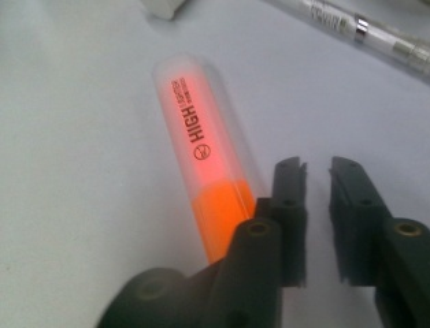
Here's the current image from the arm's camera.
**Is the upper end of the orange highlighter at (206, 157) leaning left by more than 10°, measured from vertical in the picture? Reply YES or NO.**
YES

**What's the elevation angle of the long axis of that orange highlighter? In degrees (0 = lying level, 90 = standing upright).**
0°.

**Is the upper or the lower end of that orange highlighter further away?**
Upper.

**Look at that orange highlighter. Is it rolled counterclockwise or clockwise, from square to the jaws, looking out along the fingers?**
Counterclockwise.

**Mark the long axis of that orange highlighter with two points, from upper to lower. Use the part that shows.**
(170, 57) and (240, 251)

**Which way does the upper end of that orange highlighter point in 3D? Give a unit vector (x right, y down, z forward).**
[-0.30, -0.82, 0.49]

